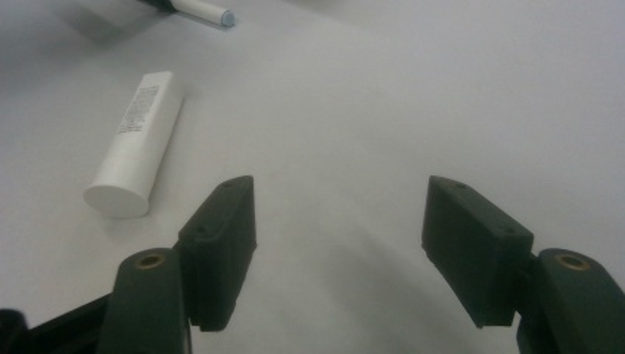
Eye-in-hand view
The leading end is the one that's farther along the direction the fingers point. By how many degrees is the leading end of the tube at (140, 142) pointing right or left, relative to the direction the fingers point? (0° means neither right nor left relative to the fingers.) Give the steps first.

Ends: upper (169, 71); lower (112, 217)
Axis, lower to upper (right, down, forward): [-0.04, -0.80, 0.60]
Fingers: [-0.01, -0.31, 0.95]
Result: left by 2 degrees

